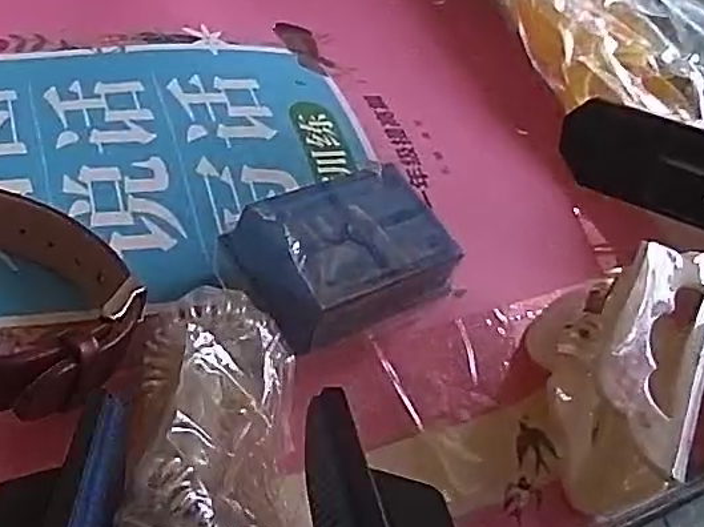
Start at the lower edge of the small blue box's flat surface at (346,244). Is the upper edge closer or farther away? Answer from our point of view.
Farther away.
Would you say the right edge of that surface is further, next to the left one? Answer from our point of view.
Yes.
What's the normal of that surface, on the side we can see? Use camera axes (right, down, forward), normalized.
x=0.39, y=-0.57, z=-0.73
